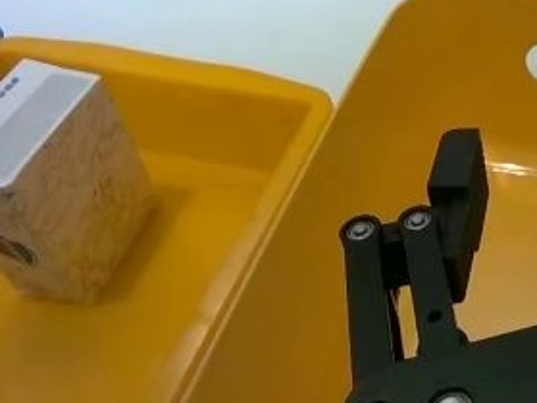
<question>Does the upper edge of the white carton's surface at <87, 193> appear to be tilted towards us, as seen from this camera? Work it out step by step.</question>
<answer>Normal (right, down, forward): [0.91, 0.24, -0.35]
Result: yes</answer>
